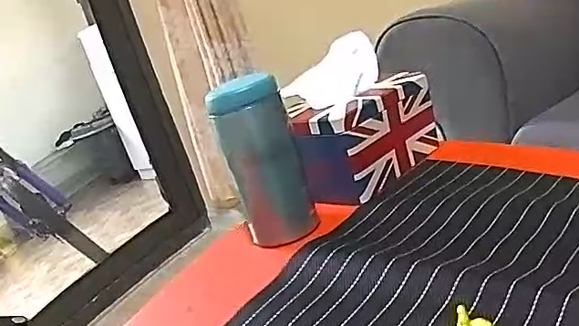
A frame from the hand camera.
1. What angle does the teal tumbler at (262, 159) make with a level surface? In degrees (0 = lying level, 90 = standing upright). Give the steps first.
Ends: lower (291, 242); upper (233, 78)
Axis, upper to lower (right, down, forward): (0.30, 0.90, 0.31)
Up: (-0.29, -0.91, -0.31)
Result: 90°
